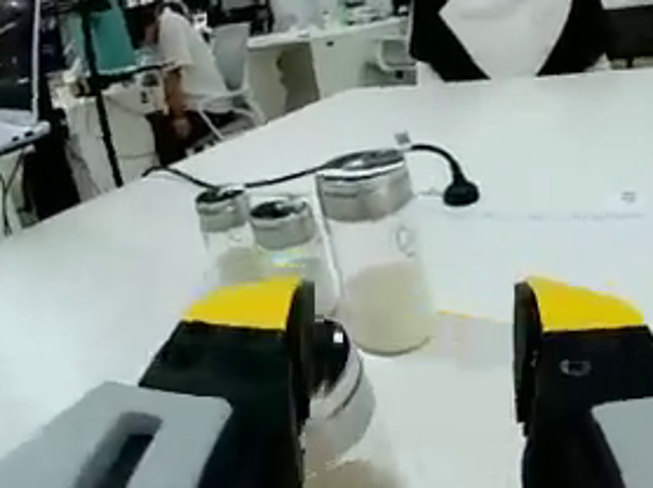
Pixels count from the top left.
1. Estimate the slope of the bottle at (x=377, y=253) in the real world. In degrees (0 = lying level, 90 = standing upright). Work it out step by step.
Ends: upper (x=357, y=153); lower (x=399, y=353)
Axis, lower to upper (right, down, forward): [-0.20, -0.87, -0.45]
Up: [-0.21, -0.87, -0.45]
Result: 89 degrees
